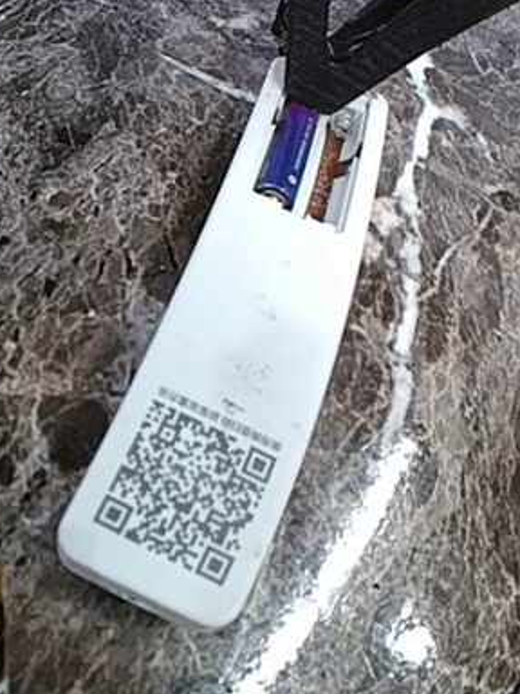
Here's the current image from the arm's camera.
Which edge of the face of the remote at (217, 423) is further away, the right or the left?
Right

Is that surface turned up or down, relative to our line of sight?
Up

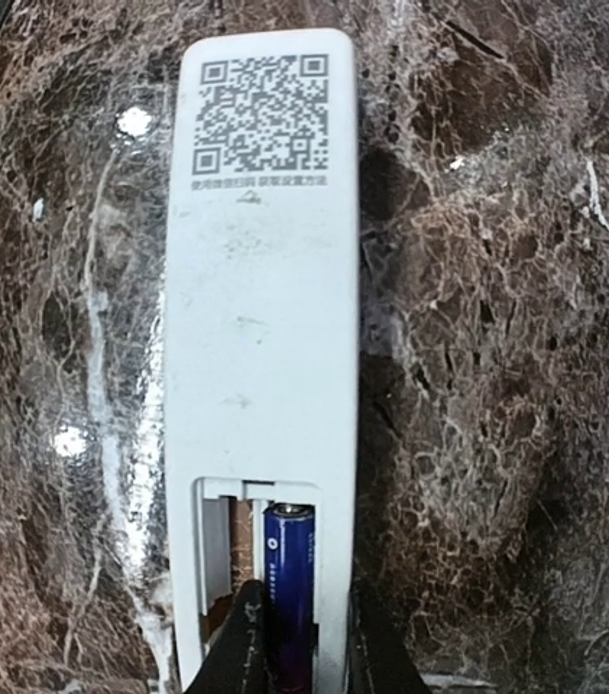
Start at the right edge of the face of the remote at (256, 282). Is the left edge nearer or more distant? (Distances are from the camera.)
More distant

